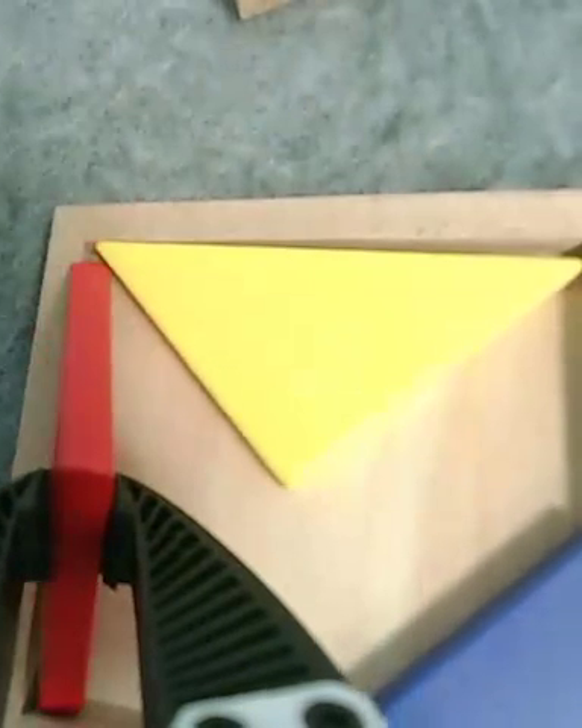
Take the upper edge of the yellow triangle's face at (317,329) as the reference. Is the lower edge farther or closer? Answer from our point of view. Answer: closer
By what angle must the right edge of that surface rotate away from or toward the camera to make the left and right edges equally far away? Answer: 0°
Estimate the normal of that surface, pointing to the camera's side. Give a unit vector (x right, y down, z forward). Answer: x=-0.04, y=-0.22, z=-0.97
